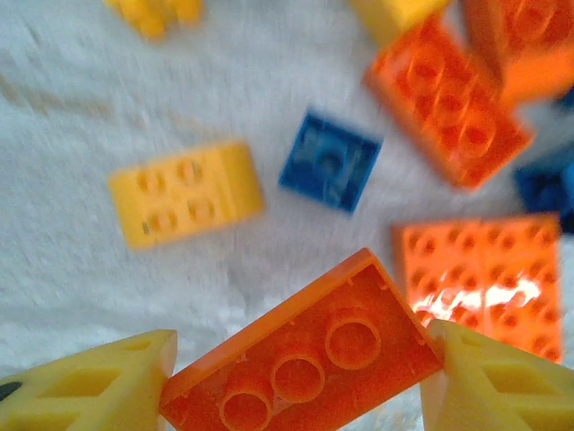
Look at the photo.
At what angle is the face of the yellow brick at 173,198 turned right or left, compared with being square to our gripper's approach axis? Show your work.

Normal (right, down, forward): (-0.02, 0.07, -1.00)
Fingers: (0.02, -0.43, 0.90)
Result: 0 degrees

